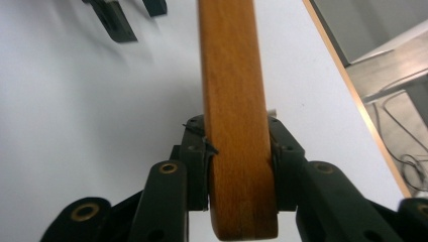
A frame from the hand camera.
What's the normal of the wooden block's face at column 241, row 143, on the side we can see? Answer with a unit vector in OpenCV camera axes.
(0.04, -0.17, -0.98)

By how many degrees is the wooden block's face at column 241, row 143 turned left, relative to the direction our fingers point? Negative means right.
-2

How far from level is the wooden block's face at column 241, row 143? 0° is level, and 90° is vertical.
24°

